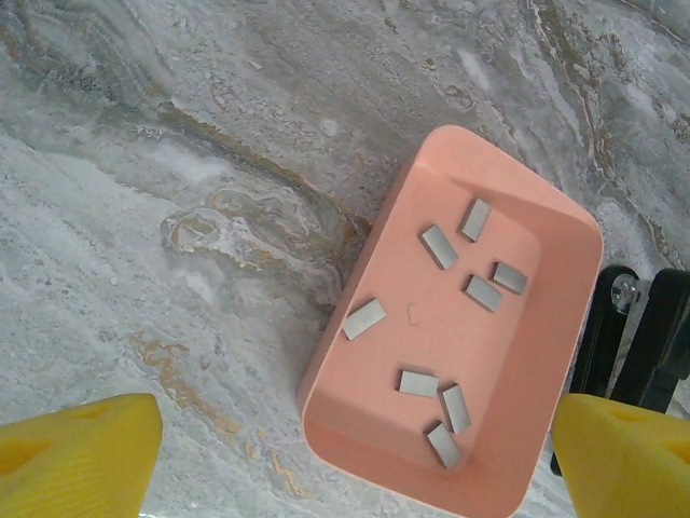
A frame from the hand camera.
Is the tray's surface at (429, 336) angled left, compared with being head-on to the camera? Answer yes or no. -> No
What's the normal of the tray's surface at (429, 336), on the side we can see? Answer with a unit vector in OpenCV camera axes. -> (0.30, -0.08, -0.95)
